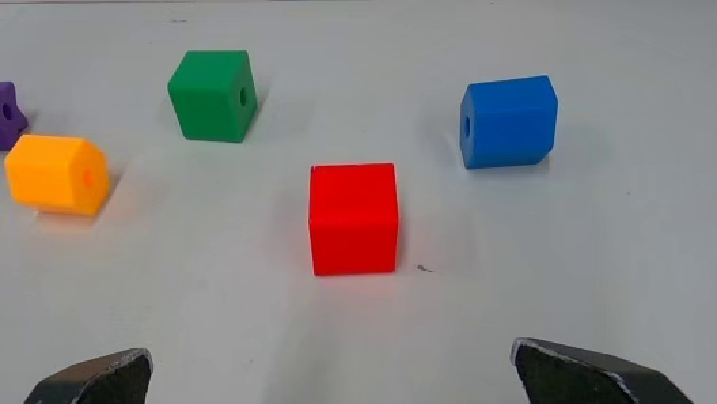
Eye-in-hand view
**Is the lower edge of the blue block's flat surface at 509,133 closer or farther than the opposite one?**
Farther

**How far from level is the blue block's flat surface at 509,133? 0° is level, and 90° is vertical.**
80°

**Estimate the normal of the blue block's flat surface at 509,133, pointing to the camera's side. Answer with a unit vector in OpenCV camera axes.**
(0.02, 0.56, -0.83)

